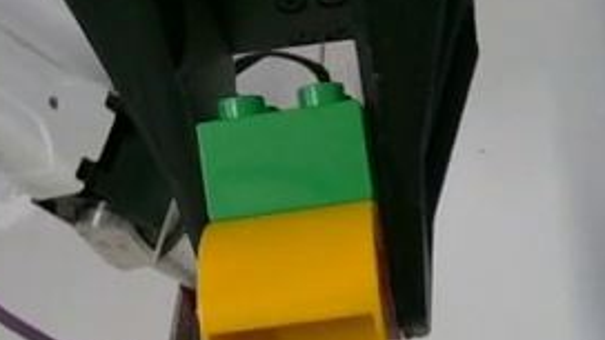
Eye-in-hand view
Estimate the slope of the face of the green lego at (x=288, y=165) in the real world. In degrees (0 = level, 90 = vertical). 48 deg
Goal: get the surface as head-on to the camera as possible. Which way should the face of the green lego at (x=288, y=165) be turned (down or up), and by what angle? turn it 1 deg down
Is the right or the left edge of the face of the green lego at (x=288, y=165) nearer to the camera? the right edge
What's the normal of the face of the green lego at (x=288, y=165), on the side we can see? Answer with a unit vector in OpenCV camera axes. x=-0.19, y=-0.02, z=-0.98
